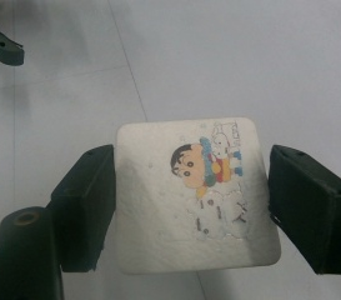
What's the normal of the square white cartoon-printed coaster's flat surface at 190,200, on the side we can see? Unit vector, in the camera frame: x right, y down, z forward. [-0.03, -0.37, -0.93]
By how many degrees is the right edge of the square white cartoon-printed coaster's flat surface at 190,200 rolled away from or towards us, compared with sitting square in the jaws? 2° towards.
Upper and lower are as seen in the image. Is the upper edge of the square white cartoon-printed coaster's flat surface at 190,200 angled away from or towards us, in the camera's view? Away.
